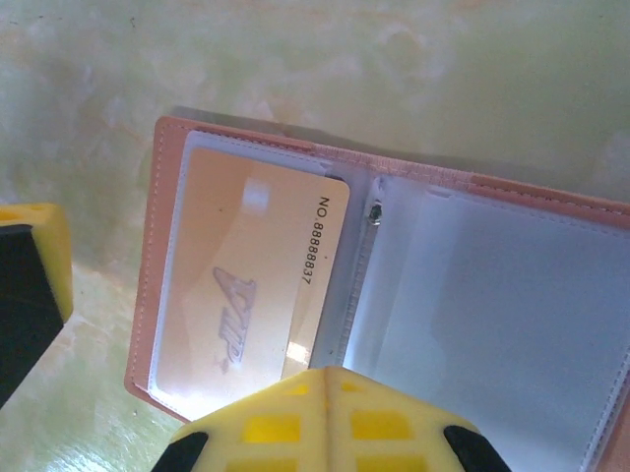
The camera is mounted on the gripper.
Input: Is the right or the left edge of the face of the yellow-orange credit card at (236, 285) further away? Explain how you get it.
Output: Normal (right, down, forward): x=-0.42, y=0.06, z=-0.91
Result: Left.
